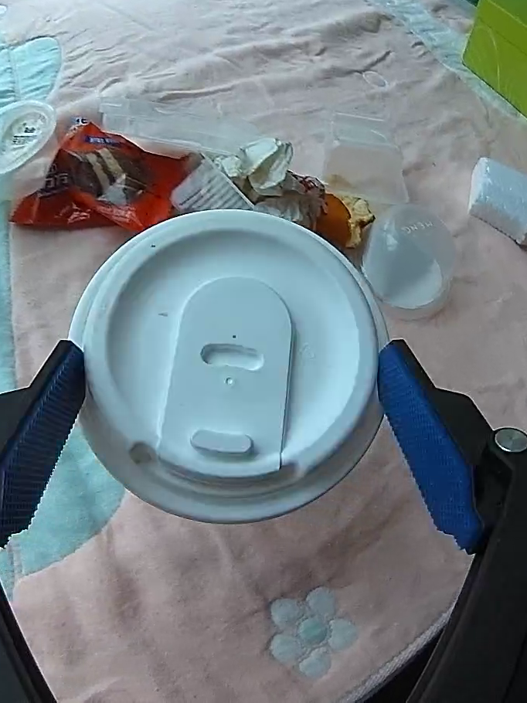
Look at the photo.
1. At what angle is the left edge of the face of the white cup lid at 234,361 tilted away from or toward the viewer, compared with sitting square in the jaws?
toward by 1°
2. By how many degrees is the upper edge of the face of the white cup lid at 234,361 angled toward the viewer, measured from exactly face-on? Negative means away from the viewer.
-16
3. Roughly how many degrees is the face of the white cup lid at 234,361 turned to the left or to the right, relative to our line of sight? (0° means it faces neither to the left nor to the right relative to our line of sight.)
right by 2°
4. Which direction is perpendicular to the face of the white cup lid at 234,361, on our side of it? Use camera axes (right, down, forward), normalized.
[0.09, -0.29, -0.95]
